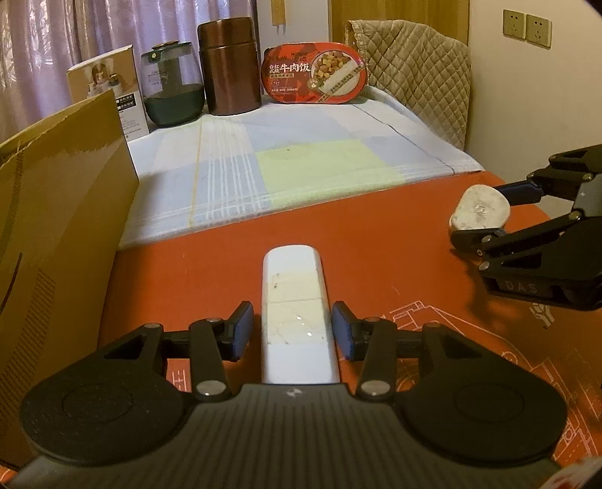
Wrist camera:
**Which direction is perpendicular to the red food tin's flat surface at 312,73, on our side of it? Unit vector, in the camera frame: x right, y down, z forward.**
[-0.14, 0.46, -0.88]

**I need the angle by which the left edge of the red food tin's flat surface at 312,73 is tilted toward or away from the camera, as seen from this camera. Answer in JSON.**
{"direction": "away", "degrees": 6}

